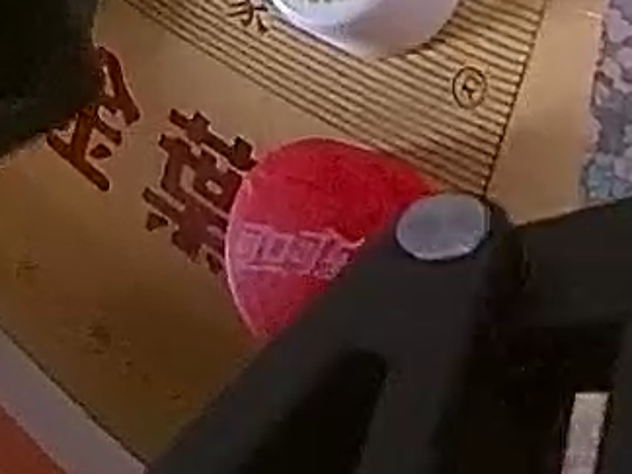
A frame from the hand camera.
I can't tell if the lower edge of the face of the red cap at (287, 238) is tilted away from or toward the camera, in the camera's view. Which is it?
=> toward the camera
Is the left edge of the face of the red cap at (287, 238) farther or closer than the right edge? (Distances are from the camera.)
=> farther
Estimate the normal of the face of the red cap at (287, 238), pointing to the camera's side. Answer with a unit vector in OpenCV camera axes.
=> (-0.59, -0.24, -0.77)
